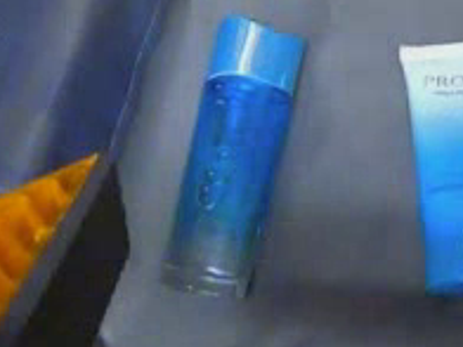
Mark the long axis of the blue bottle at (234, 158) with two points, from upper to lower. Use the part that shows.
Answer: (265, 19) and (202, 296)
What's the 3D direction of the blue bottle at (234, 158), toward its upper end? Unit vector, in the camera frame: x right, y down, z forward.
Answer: [0.19, -0.96, 0.18]
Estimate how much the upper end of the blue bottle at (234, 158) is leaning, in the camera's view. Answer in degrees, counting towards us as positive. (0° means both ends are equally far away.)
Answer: -12
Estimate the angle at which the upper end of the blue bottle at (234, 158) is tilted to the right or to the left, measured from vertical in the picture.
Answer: Right by 13°.
